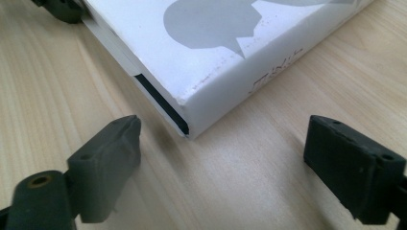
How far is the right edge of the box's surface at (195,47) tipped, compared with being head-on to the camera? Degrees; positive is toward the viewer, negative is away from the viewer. 2
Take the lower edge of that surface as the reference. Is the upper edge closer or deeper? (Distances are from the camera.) Deeper.
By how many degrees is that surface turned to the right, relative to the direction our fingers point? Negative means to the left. -1
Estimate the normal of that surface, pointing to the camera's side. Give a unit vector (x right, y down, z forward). (0.00, -0.44, -0.90)
